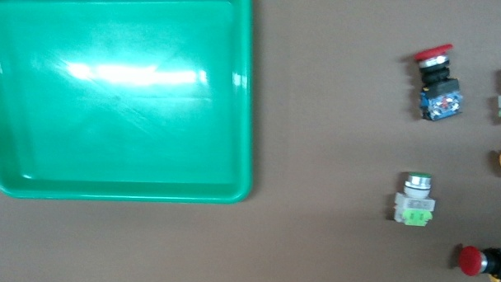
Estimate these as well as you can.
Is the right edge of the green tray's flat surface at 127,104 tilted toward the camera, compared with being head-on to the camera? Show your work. Normal (right, down, forward): x=-0.10, y=0.11, z=-0.99
Result: Yes.
